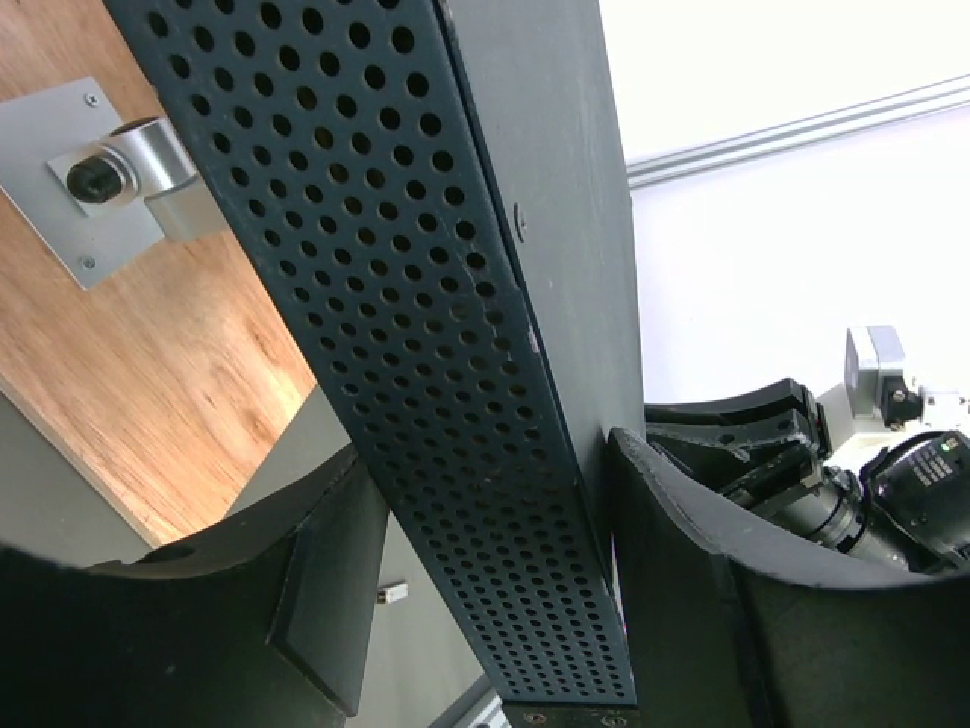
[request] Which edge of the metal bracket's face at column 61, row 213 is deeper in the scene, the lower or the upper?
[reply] Upper.
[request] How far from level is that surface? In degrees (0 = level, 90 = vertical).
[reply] 3°.
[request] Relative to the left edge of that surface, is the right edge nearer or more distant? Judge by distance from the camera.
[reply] More distant.
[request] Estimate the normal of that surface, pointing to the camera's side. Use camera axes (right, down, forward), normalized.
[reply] x=0.92, y=-0.18, z=-0.36
